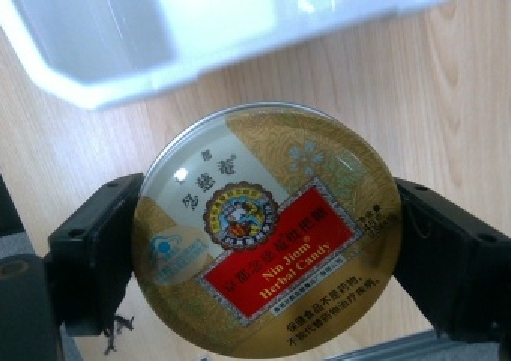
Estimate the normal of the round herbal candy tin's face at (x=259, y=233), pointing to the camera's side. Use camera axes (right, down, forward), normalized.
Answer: x=0.12, y=0.22, z=-0.97
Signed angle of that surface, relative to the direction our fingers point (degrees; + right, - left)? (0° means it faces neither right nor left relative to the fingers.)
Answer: 2
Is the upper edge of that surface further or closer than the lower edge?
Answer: closer
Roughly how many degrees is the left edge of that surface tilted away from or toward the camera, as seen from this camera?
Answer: 8° toward
